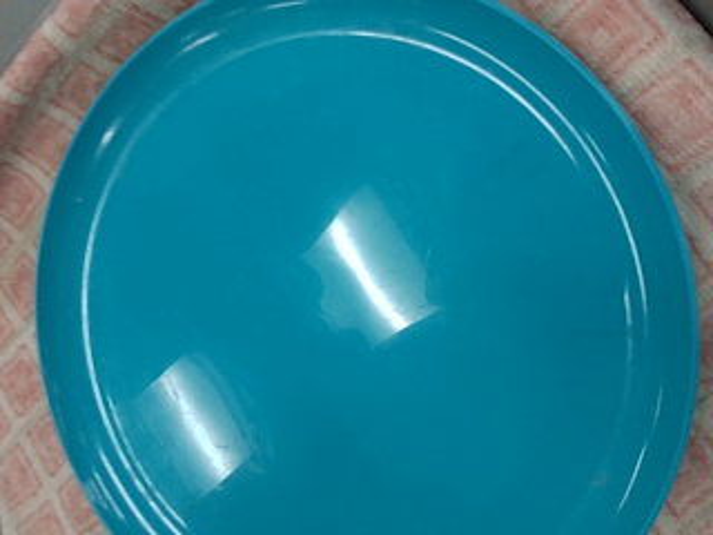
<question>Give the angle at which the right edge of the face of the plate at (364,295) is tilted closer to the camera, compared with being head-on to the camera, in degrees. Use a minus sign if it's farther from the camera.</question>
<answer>22</answer>
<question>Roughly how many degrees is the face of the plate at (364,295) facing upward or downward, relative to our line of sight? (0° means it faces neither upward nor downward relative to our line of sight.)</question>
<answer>down by 6 degrees</answer>
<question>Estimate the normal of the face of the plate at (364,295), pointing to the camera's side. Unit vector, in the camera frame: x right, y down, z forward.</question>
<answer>(-0.39, 0.06, -0.92)</answer>
